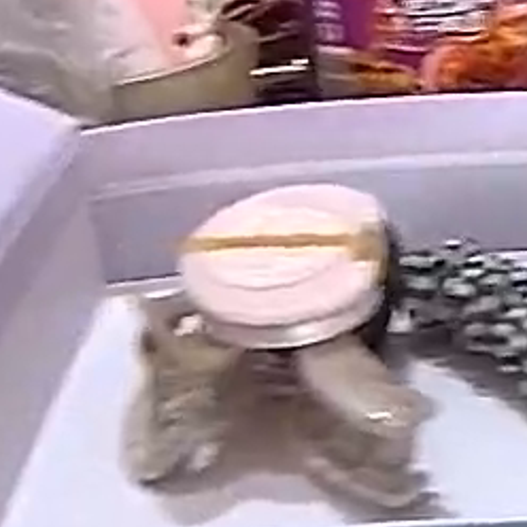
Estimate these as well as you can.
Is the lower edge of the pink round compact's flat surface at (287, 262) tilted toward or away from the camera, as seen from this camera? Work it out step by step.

Normal (right, down, forward): [-0.15, -0.78, -0.61]
Result: toward

